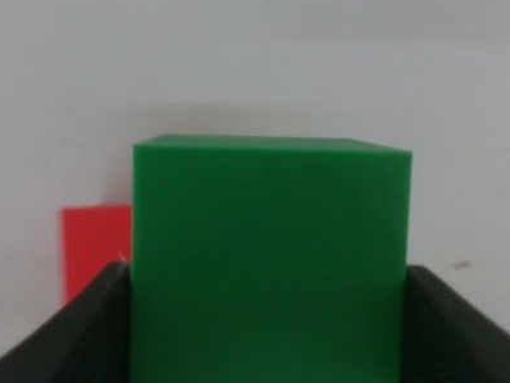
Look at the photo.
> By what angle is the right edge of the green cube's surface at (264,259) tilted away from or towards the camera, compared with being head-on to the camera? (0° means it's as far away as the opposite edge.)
3° away
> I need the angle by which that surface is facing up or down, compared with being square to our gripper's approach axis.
25° up
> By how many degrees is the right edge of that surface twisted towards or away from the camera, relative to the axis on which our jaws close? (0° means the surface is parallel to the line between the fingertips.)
0°
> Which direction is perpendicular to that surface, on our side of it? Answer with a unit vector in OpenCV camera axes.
x=0.04, y=-0.02, z=-1.00
